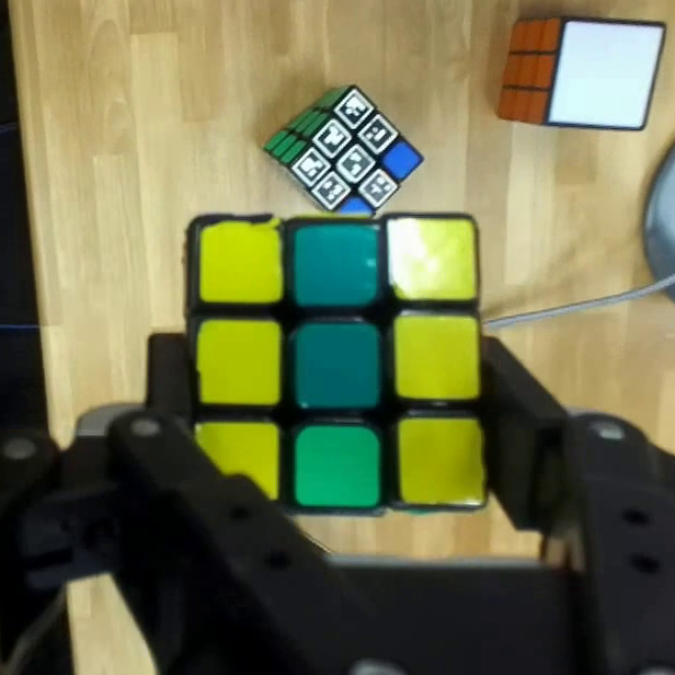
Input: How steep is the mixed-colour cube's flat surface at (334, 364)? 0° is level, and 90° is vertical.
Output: 21 degrees
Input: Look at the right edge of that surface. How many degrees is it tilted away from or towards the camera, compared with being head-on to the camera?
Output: Away by 12 degrees
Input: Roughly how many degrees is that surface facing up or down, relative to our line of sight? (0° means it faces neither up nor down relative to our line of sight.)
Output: Up by 1 degree
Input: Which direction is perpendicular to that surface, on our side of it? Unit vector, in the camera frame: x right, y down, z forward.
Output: [0.20, -0.04, -0.98]
